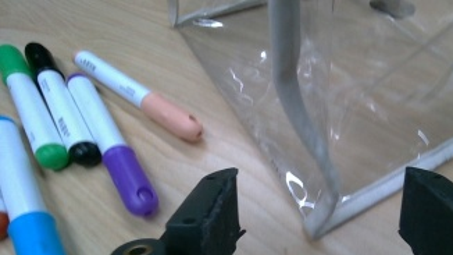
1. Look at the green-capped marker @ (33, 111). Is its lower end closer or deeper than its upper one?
Closer.
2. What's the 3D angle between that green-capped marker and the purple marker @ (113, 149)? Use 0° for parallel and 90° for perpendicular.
1 degree.
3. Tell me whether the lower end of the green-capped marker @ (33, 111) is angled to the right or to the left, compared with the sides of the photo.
To the right.
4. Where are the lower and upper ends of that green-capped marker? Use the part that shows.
(54, 170) and (8, 45)
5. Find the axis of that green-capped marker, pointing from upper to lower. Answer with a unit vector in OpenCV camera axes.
x=0.48, y=0.59, z=-0.65
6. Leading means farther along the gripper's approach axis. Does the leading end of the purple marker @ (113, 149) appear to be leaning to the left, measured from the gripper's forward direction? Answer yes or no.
Yes.
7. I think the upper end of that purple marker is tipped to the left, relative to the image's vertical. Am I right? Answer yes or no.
Yes.
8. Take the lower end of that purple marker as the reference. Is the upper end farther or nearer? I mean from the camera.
Farther.
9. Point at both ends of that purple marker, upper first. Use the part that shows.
(75, 73) and (148, 215)
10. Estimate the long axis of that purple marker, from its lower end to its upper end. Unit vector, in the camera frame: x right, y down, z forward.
x=-0.48, y=-0.57, z=0.66
